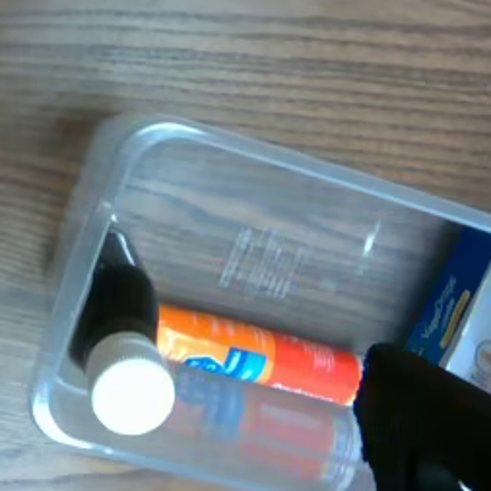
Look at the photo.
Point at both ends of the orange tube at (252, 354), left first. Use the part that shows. (155, 330) and (360, 381)
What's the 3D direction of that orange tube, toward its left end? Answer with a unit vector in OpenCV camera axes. [-0.87, -0.23, -0.43]
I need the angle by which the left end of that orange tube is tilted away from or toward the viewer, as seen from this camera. Toward by 29 degrees.
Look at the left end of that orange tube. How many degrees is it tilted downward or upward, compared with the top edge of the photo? Up by 14 degrees.
